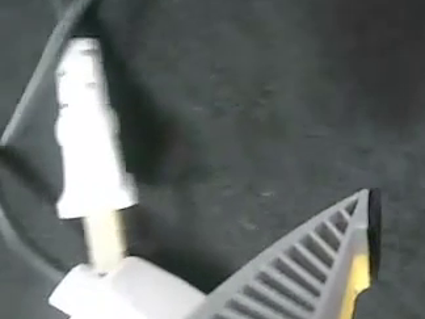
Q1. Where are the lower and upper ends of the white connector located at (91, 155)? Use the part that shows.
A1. (109, 271) and (72, 39)

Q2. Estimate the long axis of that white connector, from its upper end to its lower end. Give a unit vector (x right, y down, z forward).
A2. [0.16, 0.99, 0.05]

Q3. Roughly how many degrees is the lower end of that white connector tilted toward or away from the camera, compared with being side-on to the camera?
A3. Away by 1°.

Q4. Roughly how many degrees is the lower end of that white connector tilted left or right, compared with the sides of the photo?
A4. Right by 9°.

